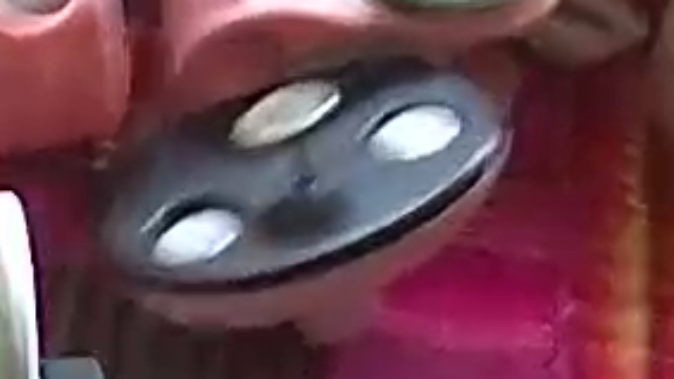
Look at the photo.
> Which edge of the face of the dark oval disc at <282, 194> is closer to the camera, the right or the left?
Right.
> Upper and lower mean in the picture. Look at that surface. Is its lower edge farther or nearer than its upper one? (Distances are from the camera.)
Nearer.
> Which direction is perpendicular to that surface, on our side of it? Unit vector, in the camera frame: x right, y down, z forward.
[-0.22, -0.81, -0.55]
